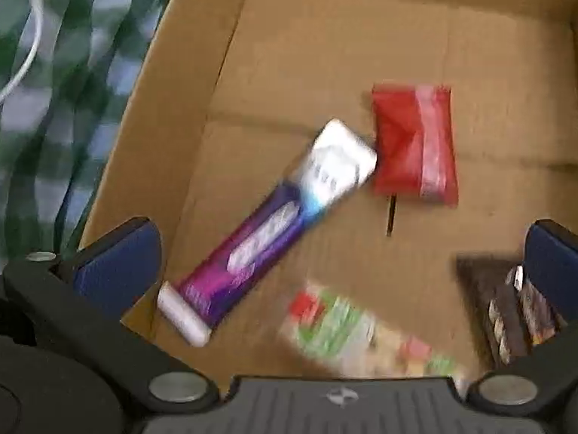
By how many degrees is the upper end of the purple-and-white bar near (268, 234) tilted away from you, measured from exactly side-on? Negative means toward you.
12
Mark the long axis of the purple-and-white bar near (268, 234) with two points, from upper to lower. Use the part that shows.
(359, 135) and (175, 330)
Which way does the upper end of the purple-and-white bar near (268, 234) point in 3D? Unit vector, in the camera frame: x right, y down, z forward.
(0.66, -0.71, 0.24)
